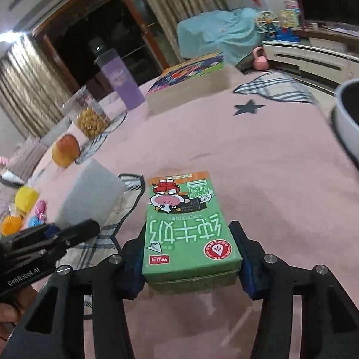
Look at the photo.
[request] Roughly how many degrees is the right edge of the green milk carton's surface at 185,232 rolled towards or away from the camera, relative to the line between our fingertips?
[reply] towards by 2 degrees
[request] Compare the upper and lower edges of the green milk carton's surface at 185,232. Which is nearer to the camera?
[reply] lower
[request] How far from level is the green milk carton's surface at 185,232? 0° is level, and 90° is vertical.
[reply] 26 degrees
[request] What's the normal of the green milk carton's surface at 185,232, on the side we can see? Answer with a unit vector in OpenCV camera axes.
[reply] [-0.06, -0.83, -0.55]
